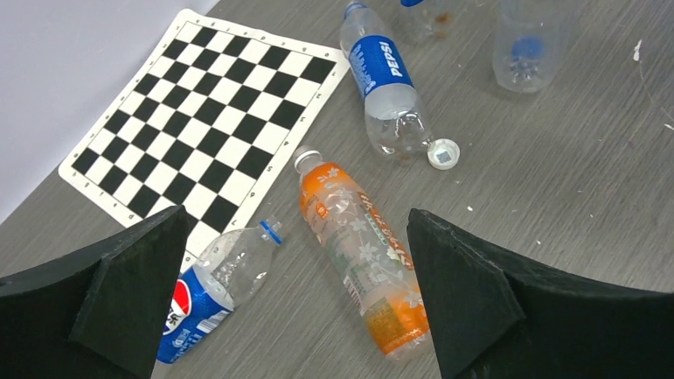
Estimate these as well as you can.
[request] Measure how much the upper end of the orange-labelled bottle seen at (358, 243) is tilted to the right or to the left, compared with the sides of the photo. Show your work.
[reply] Ends: upper (305, 144); lower (419, 355)
Result: left by 28°
